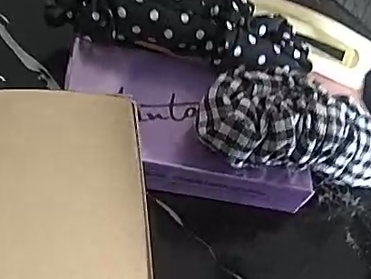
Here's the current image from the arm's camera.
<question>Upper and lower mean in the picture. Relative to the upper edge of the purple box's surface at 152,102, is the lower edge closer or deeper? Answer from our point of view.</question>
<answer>closer</answer>
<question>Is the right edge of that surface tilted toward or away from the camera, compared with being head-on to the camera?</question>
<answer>away</answer>
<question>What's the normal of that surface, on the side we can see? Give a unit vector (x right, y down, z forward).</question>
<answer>[0.30, -0.56, -0.77]</answer>
